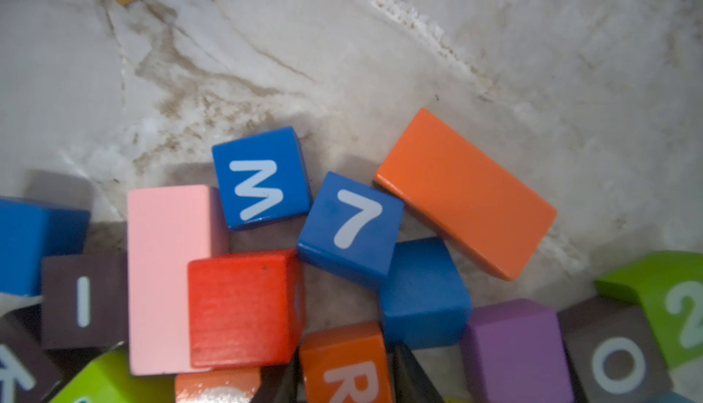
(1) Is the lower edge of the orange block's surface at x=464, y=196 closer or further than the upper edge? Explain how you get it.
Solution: Normal (right, down, forward): [0.03, -0.12, -0.99]
Result: Closer.
